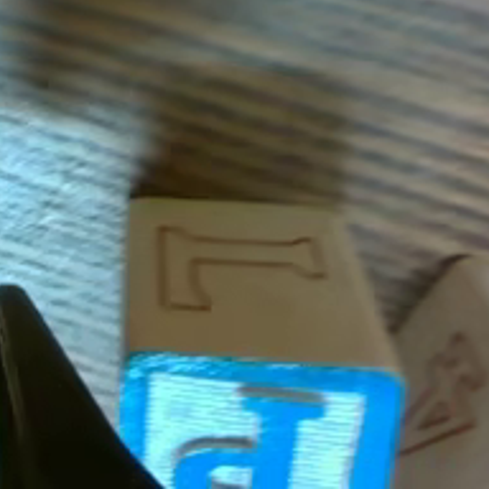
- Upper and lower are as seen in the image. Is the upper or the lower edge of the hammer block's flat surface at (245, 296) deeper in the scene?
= upper
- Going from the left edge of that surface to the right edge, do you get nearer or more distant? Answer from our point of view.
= more distant
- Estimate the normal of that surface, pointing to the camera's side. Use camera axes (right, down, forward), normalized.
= x=0.15, y=-0.80, z=-0.58
